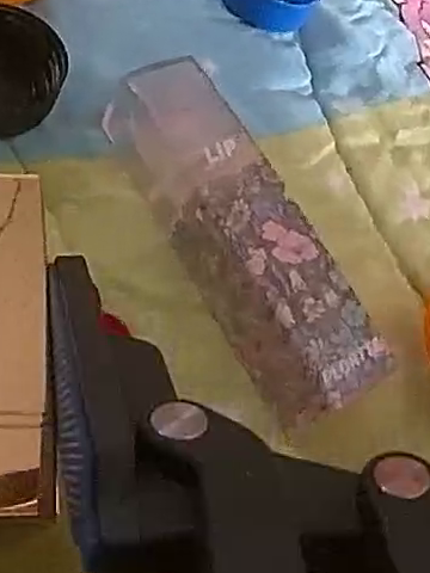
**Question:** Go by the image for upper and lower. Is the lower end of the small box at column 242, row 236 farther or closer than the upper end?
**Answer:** closer

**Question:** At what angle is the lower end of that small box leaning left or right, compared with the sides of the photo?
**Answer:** 31 degrees right

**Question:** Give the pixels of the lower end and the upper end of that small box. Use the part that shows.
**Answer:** column 339, row 406 and column 138, row 69

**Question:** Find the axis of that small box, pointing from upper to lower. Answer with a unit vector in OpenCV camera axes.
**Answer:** (0.49, 0.85, -0.19)

